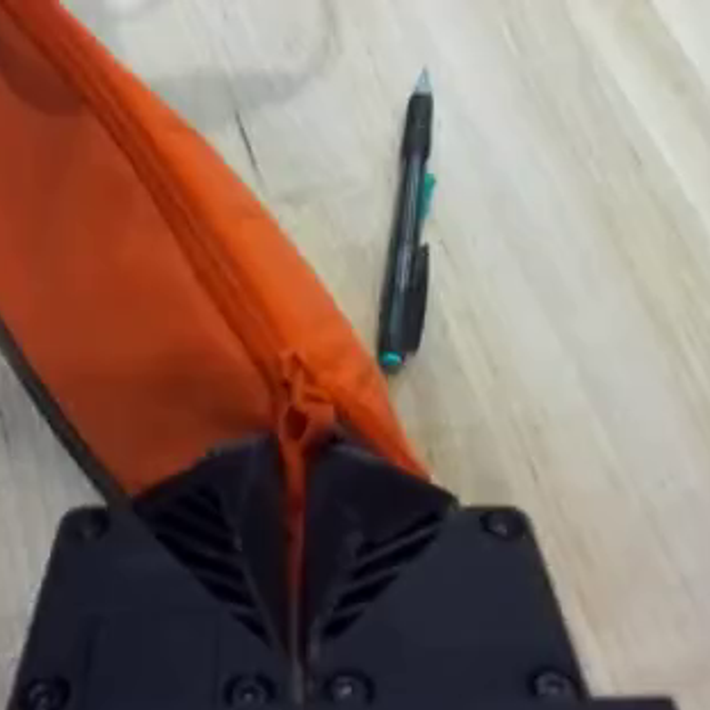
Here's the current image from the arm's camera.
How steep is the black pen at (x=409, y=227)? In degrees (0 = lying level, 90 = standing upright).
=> 0 deg
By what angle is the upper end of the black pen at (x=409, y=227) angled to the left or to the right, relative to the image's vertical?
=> to the right by 5 deg
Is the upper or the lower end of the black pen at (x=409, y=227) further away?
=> the upper end
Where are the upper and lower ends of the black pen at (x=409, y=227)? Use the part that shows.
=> (x=423, y=71) and (x=397, y=371)
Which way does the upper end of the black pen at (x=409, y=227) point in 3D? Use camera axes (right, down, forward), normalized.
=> [0.10, -0.87, 0.49]
